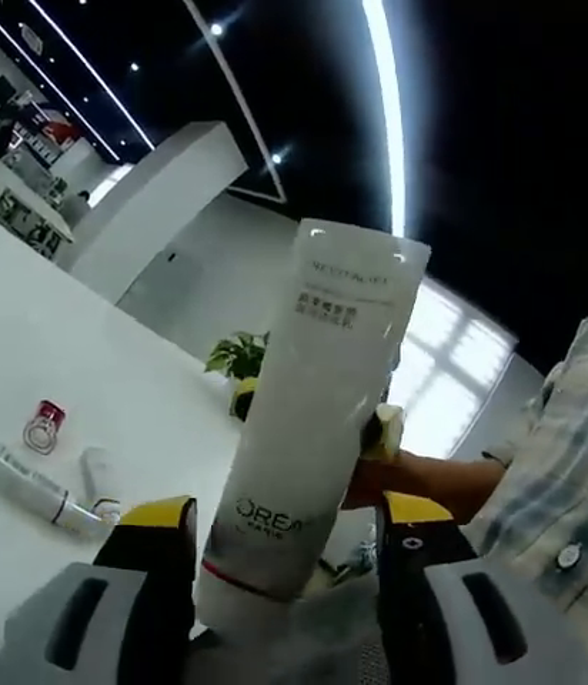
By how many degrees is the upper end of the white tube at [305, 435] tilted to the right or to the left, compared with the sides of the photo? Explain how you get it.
Ends: upper [370, 226]; lower [225, 634]
Result: 19 deg to the right
